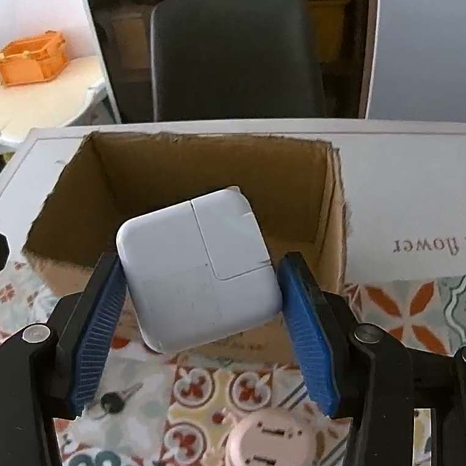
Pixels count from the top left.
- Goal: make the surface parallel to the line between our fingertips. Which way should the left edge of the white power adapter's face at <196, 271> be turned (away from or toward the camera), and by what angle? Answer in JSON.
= {"turn": "toward", "degrees": 5}
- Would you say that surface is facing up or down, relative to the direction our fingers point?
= Up
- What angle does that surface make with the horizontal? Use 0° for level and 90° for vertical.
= 28°
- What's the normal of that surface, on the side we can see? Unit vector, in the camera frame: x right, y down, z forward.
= (0.00, -0.17, -0.99)
